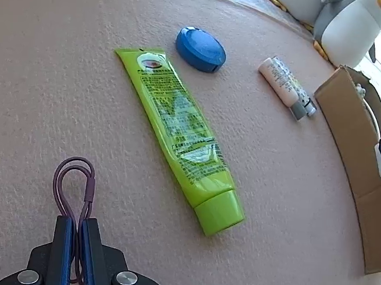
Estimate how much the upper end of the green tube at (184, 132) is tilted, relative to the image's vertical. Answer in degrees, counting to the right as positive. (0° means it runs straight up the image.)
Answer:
-26
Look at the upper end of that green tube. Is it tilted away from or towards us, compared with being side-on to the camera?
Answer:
away
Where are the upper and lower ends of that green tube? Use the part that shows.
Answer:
(133, 39) and (224, 229)
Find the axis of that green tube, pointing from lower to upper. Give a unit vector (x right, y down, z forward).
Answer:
x=-0.40, y=-0.82, z=0.40
